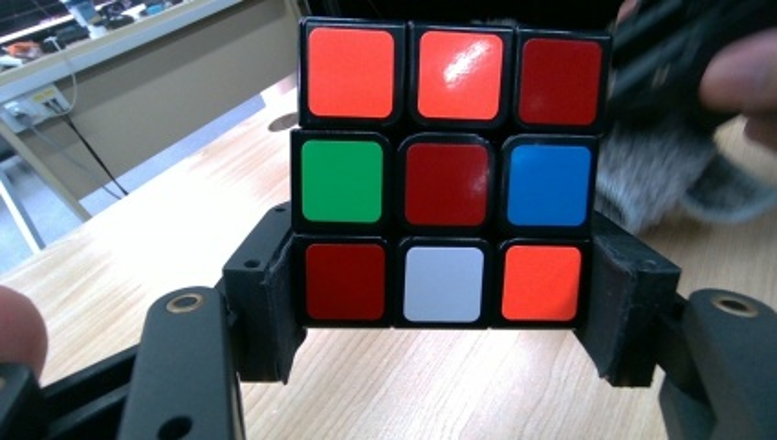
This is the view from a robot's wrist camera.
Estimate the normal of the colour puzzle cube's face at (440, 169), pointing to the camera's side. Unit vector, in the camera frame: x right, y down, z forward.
(-0.01, 0.23, -0.97)

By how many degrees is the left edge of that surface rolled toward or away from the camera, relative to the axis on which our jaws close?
1 degree away.

